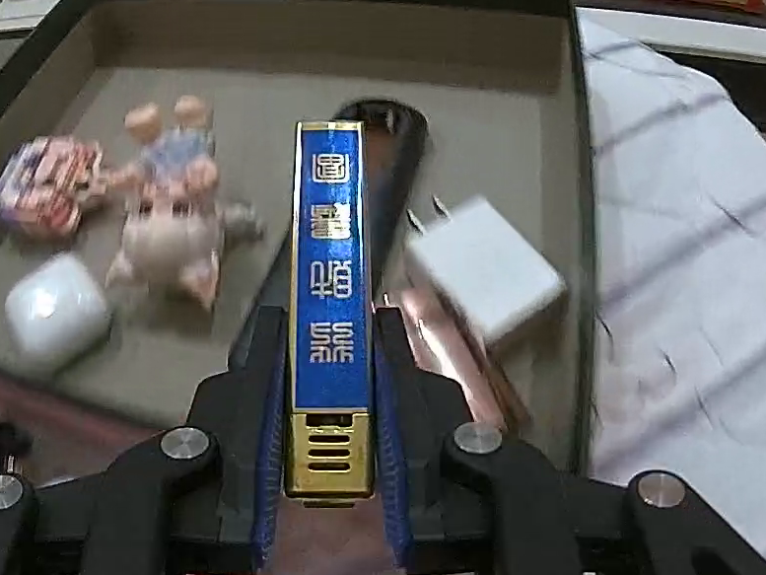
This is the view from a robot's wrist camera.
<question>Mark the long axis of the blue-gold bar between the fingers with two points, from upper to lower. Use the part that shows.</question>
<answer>column 332, row 121 and column 329, row 503</answer>
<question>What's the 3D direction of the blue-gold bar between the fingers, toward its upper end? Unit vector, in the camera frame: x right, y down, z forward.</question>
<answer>x=-0.04, y=-0.90, z=0.44</answer>
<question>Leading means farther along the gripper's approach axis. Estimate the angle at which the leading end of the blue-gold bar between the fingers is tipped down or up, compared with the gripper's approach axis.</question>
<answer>up by 39 degrees</answer>
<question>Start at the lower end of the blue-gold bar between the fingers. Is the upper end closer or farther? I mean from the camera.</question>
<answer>farther</answer>
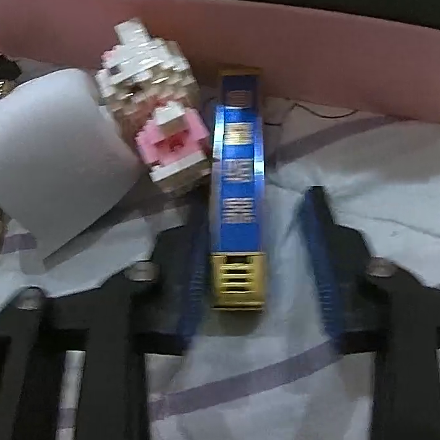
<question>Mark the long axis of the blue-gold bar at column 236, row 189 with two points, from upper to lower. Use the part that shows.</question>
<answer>column 238, row 69 and column 236, row 309</answer>
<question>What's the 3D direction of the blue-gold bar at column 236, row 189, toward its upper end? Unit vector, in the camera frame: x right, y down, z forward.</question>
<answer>x=0.02, y=-0.98, z=0.21</answer>
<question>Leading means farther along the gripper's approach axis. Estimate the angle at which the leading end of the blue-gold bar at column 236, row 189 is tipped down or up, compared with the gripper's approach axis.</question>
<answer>up by 46 degrees</answer>
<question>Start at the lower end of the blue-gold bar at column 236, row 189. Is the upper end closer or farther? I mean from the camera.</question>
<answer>farther</answer>
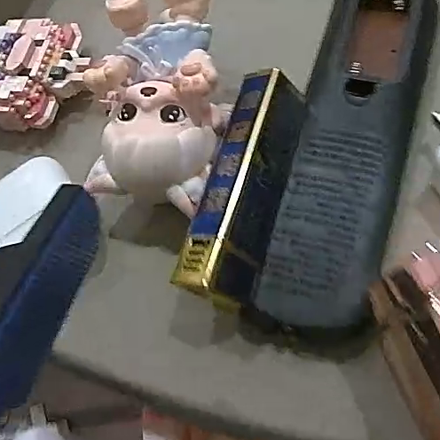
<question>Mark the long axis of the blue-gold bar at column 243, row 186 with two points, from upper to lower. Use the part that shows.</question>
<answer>column 279, row 69 and column 208, row 302</answer>
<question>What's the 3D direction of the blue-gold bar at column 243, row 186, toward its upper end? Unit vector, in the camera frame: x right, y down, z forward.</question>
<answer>x=0.29, y=-0.90, z=0.31</answer>
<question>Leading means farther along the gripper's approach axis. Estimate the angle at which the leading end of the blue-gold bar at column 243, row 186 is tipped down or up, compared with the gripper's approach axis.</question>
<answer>up by 37 degrees</answer>
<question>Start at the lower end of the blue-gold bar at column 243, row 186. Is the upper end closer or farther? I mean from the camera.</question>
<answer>farther</answer>
